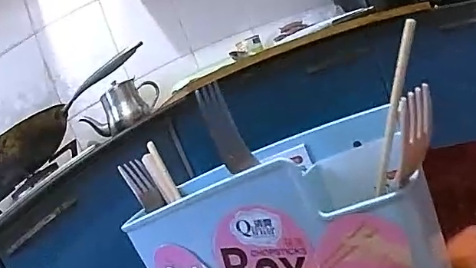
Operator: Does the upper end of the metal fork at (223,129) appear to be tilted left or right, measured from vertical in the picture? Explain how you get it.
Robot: Ends: upper (205,86); lower (242,172)
Result: left
